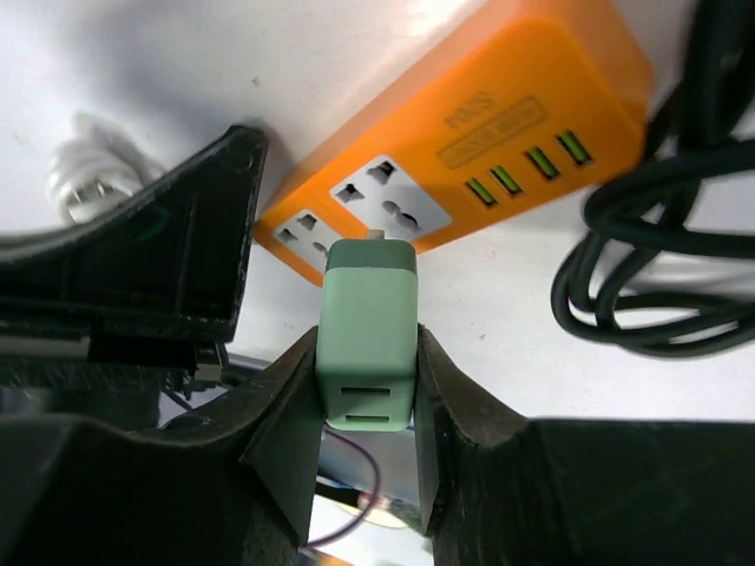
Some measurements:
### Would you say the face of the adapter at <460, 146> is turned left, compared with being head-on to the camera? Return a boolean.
True

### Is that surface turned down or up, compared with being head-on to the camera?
Down.

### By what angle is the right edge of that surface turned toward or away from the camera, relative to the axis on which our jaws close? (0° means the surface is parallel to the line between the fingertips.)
19 degrees toward.

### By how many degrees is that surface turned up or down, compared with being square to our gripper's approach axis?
7 degrees down.

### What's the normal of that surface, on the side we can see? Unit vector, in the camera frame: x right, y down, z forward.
x=-0.34, y=0.80, z=-0.49

